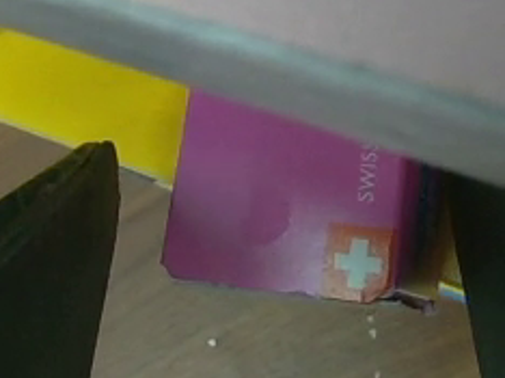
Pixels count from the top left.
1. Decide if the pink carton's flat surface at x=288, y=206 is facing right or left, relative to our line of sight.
Left
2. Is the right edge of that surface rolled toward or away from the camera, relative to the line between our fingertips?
Toward the camera
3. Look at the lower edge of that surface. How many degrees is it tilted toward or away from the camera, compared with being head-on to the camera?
Toward the camera by 6 degrees
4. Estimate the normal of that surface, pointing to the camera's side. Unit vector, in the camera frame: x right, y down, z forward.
(-0.34, -0.12, -0.93)
